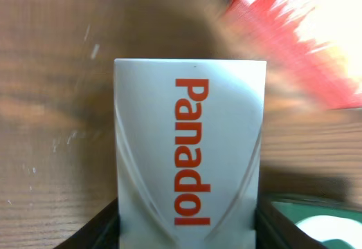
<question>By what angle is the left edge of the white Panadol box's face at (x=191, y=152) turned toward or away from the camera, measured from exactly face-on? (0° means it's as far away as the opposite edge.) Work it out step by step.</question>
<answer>Normal (right, down, forward): [0.03, 0.07, -1.00]
Result: toward by 5 degrees</answer>
